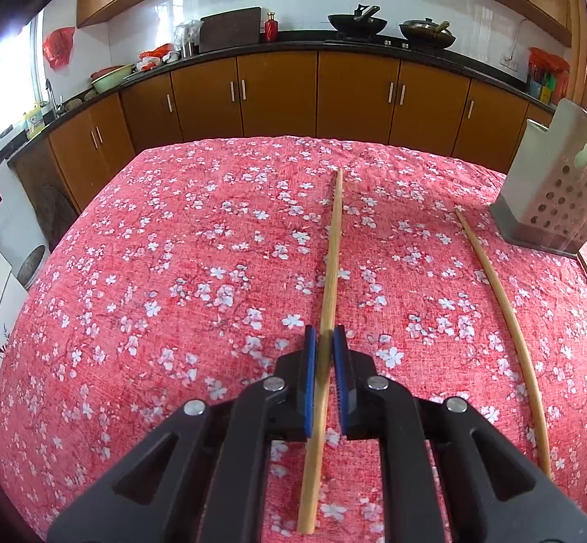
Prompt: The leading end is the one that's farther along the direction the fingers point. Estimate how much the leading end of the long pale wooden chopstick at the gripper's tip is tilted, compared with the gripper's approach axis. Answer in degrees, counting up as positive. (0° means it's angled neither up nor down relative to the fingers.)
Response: 36

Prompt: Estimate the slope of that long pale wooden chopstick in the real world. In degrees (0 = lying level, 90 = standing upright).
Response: 0 degrees

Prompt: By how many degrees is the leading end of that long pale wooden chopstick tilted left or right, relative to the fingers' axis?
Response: right by 7 degrees

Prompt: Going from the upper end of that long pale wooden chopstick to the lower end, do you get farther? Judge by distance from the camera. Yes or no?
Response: no

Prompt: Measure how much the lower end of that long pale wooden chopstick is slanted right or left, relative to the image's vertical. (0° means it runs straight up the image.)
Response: left by 5 degrees

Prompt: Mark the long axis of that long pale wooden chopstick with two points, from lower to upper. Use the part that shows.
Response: <305, 534> and <340, 168>

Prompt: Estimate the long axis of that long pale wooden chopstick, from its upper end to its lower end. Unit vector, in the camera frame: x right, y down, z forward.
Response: [-0.16, 0.78, -0.61]

